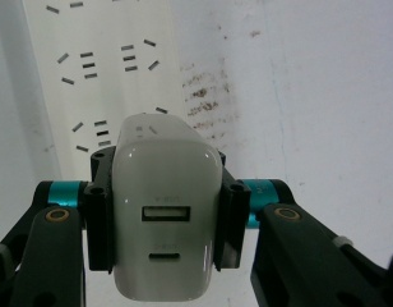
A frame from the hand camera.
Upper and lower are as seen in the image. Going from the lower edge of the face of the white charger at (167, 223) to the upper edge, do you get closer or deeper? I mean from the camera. closer
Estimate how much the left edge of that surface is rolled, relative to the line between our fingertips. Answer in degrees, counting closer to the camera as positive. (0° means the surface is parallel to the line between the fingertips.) 1
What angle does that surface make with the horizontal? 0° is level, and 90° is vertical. 9 deg
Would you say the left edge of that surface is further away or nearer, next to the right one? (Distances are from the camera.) nearer
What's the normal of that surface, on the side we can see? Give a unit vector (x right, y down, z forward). x=0.26, y=0.25, z=-0.93
